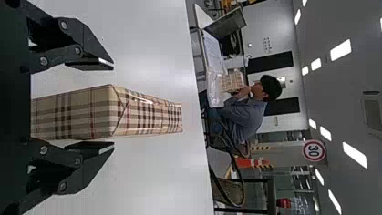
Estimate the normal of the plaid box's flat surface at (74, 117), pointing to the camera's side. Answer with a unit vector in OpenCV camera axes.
x=-0.35, y=0.01, z=-0.94
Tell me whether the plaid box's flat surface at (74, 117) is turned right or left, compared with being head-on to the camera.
Left.
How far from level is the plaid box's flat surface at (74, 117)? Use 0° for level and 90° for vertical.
88°.
